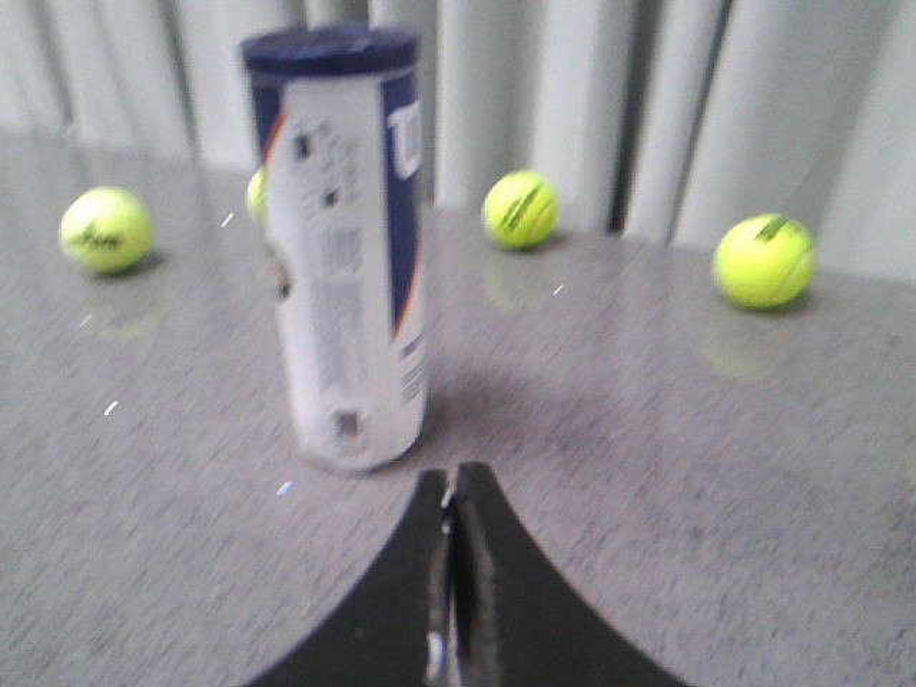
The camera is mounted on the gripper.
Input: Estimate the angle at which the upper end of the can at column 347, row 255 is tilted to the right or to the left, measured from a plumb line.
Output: 0 deg
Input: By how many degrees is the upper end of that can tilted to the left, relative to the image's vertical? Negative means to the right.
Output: 5
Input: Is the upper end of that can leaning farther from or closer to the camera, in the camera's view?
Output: closer
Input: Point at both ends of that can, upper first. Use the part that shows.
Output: column 327, row 25 and column 365, row 469
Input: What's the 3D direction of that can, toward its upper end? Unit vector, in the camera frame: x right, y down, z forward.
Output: (0.01, -0.82, -0.57)
